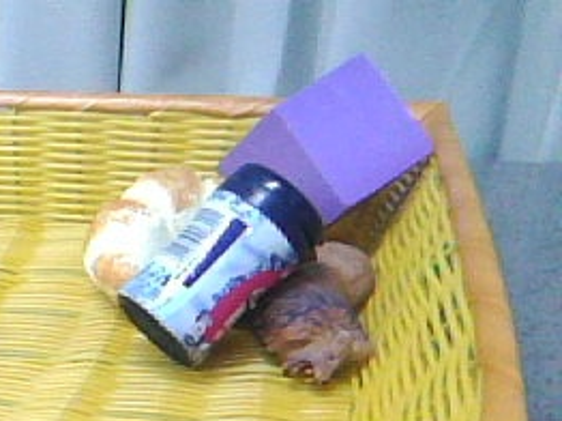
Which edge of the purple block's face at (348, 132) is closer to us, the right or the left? Left.
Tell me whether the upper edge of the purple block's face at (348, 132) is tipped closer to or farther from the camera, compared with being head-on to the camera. Farther.
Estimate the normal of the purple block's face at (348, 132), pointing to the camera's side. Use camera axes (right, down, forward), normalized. (0.39, -0.40, -0.83)
